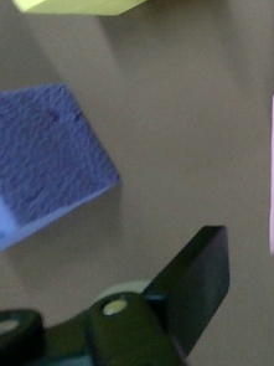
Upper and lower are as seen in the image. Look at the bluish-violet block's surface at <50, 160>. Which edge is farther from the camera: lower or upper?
the upper edge
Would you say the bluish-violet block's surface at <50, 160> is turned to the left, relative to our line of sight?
no
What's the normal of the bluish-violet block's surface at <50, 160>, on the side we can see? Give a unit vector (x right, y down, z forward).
x=0.71, y=-0.38, z=-0.60
